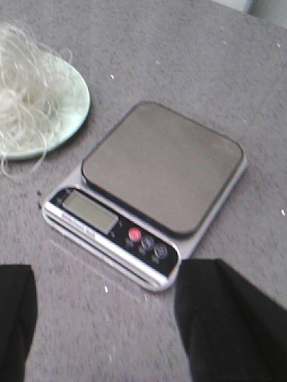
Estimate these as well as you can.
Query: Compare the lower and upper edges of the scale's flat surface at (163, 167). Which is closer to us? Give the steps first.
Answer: Normal (right, down, forward): [0.15, -0.54, -0.83]
Result: the lower edge
